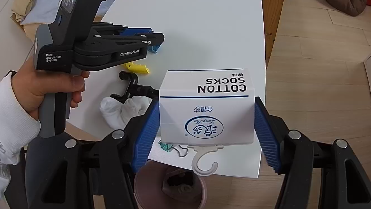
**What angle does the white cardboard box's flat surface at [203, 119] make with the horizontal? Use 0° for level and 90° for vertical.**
31°

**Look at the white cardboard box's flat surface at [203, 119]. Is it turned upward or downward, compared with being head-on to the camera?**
Down

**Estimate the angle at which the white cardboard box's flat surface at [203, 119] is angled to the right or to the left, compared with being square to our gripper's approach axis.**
5° left

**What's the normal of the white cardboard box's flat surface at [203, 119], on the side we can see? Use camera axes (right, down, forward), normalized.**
x=-0.18, y=0.23, z=-0.96

